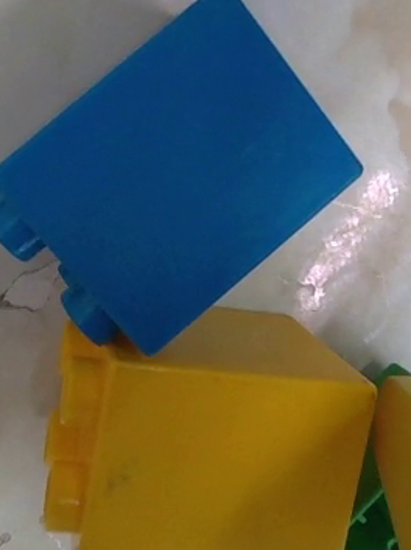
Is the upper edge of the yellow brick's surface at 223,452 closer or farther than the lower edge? Closer
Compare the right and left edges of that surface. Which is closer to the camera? The left edge
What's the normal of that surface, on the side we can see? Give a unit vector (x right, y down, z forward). [0.25, 0.27, -0.93]
